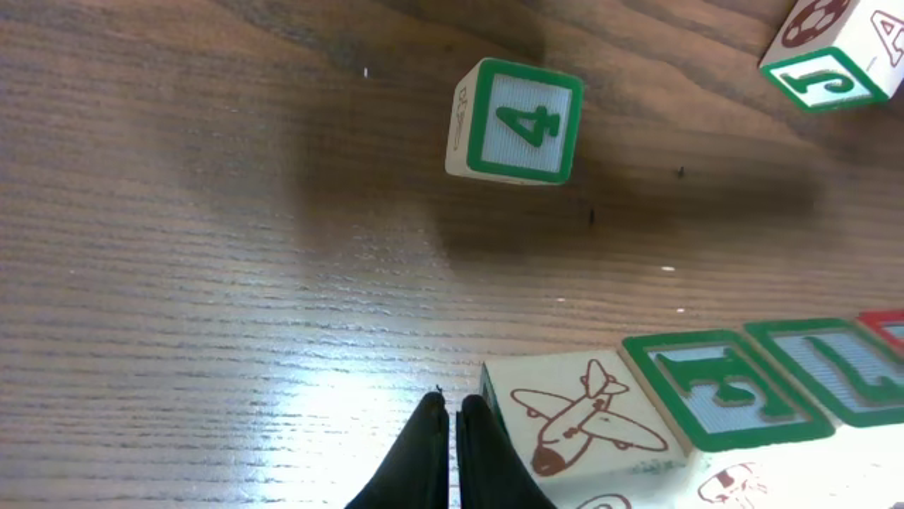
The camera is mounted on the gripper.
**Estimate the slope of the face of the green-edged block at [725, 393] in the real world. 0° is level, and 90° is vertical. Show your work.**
Normal (right, down, forward): x=0.02, y=-0.81, z=-0.58
Up: x=0.20, y=0.14, z=-0.97
Result: 63 deg

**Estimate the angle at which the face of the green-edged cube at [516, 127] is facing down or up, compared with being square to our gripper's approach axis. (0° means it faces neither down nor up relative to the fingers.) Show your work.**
Normal (right, down, forward): x=0.20, y=0.13, z=-0.97
Fingers: x=0.01, y=-0.44, z=0.90
Result: 19 deg up

